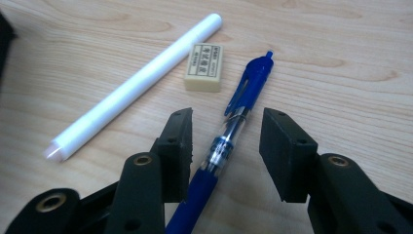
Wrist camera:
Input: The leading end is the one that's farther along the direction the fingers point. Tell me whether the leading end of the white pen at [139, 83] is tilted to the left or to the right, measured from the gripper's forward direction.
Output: Right.
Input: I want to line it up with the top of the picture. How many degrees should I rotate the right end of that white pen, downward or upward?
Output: Turn it down by 40 degrees.
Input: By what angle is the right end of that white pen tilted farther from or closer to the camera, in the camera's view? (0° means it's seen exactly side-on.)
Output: Farther by 17 degrees.
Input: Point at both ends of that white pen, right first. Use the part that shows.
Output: [220, 16] and [48, 159]
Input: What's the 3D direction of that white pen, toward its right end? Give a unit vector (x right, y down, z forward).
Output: (0.64, -0.68, 0.34)
